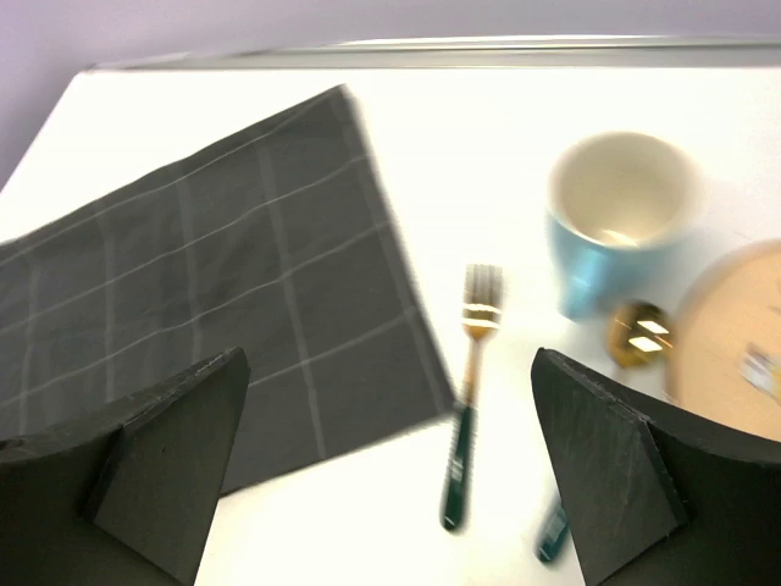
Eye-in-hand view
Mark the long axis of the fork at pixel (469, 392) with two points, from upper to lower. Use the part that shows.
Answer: (487, 265) and (450, 530)
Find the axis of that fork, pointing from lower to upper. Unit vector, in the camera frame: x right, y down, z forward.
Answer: [0.20, -0.91, 0.38]
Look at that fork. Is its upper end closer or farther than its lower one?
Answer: farther
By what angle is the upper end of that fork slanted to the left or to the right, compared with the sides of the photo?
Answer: 8° right
